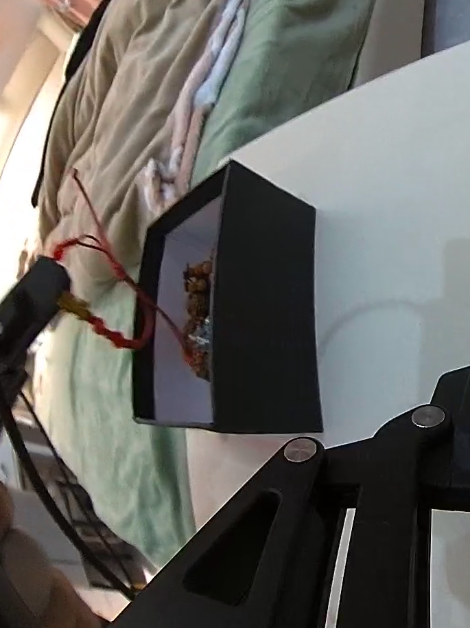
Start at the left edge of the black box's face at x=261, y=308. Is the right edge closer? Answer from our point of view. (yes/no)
no
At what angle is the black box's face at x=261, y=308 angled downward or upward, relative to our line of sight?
upward by 14°
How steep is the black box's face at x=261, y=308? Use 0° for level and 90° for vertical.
88°
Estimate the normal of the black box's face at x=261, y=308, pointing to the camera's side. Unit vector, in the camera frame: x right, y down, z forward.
[0.55, -0.18, -0.82]
